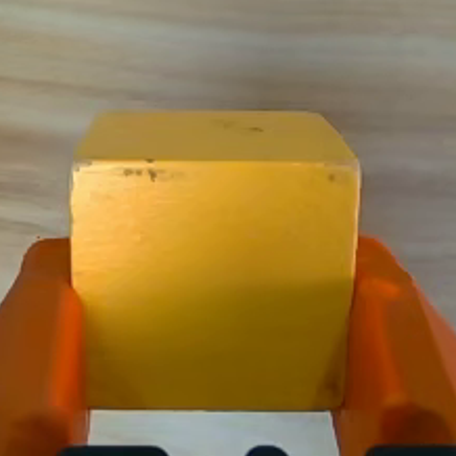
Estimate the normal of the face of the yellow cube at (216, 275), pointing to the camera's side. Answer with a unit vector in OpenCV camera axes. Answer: (0.04, 0.26, -0.96)
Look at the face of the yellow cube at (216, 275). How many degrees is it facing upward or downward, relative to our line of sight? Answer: downward by 19 deg
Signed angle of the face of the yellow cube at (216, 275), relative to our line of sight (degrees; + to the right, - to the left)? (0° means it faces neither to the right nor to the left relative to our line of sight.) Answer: 1
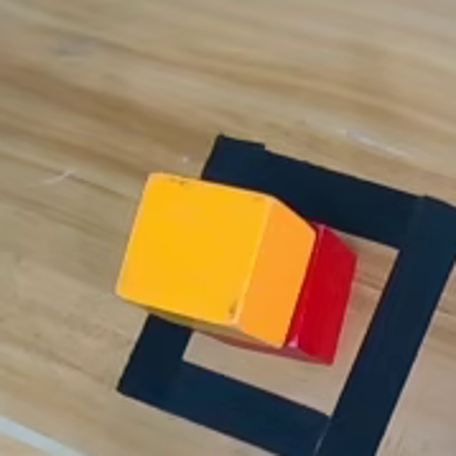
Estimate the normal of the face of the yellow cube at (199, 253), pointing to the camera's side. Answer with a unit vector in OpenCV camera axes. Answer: (-0.39, -0.27, -0.88)
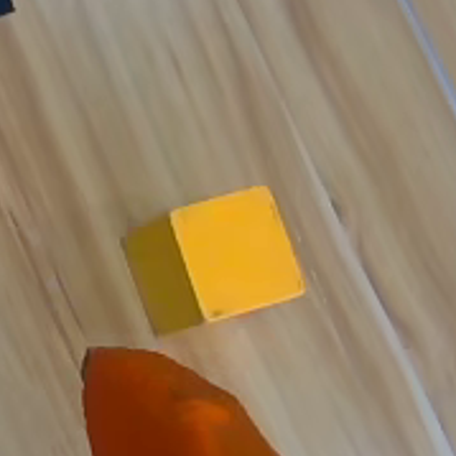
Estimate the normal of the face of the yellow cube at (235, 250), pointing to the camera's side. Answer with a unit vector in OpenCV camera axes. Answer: (0.46, -0.22, -0.86)
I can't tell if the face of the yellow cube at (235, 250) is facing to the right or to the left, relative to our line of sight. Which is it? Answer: to the right
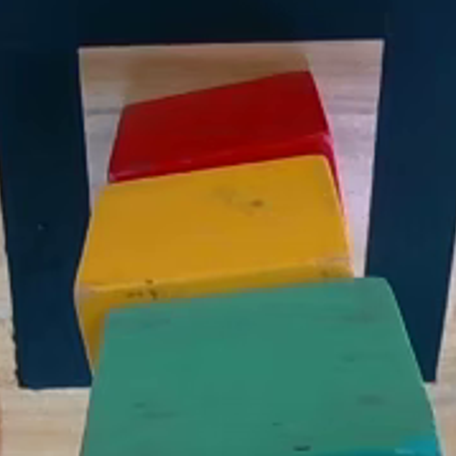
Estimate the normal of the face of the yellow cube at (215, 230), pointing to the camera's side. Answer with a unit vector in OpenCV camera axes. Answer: (-0.13, -0.88, -0.45)
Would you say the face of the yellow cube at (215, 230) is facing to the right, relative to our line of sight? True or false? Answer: false
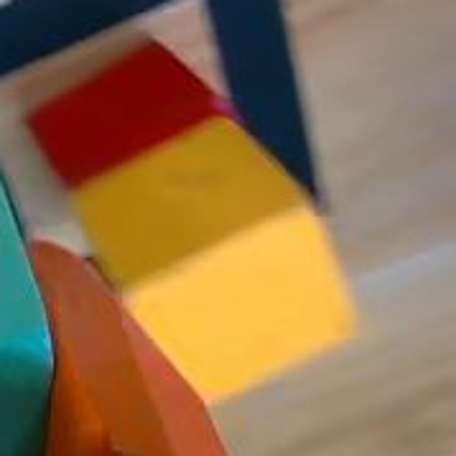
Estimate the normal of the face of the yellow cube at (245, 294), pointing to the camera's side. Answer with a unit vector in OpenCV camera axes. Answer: (0.41, 0.49, -0.77)
